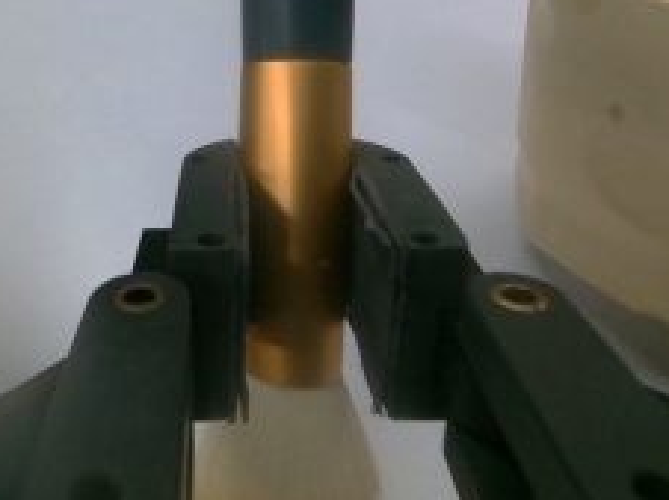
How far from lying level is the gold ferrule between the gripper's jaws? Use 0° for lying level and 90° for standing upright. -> 45°
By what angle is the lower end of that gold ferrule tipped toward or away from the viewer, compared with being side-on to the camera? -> 13° away from the viewer
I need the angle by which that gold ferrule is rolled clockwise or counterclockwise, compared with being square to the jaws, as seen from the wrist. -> 1° counterclockwise
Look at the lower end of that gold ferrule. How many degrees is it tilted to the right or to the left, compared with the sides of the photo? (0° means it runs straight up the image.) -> 0°
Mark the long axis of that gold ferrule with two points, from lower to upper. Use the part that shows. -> <296, 386> and <299, 63>
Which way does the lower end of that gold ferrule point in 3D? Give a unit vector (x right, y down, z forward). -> x=-0.02, y=0.97, z=0.26
